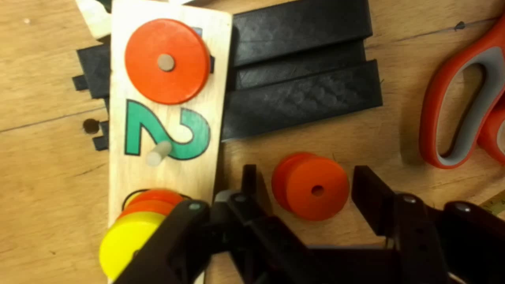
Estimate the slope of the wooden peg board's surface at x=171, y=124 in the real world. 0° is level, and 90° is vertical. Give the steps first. Normal (right, down, forward): [0.10, 0.22, -0.97]
Up: [0.04, 0.16, -0.99]
Result: 5 deg
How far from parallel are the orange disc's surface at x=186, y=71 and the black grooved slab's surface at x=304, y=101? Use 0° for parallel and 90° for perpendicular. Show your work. Normal (right, down, forward): [0.10, 0.21, -0.97]
Other normal: [0.03, 0.16, -0.99]
Result: 5 deg
